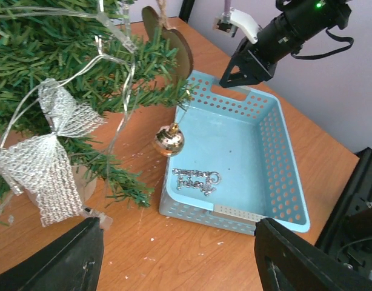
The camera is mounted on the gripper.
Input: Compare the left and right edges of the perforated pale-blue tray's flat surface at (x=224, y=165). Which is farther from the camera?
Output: the right edge
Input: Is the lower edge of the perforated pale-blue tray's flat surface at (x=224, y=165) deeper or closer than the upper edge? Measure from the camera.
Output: closer
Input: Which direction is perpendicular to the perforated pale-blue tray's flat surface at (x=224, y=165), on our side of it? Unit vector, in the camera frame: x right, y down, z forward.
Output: [0.29, -0.61, -0.74]
